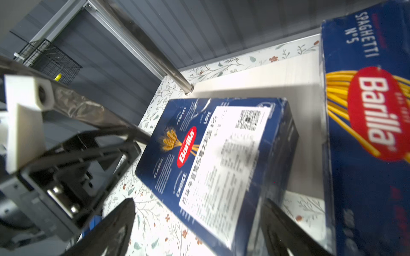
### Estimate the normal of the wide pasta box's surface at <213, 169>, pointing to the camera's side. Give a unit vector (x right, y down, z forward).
x=-0.60, y=-0.42, z=-0.69

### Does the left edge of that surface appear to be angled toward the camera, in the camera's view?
no

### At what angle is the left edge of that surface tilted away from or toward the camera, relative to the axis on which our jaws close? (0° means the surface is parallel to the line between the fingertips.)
away by 39°

